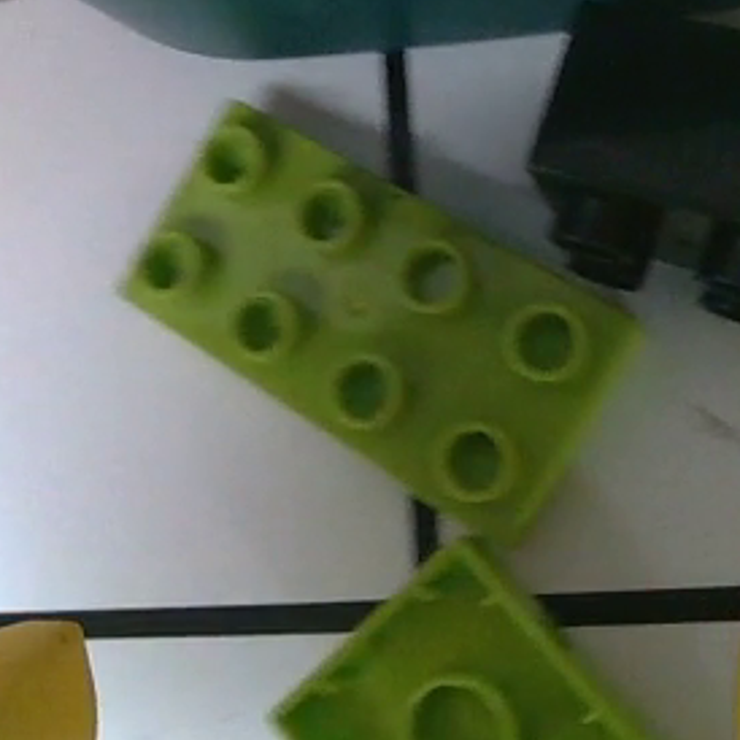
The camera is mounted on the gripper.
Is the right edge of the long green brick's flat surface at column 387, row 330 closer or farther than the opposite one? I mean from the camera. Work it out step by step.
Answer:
Normal (right, down, forward): (-0.31, -0.09, -0.94)
Result: Closer
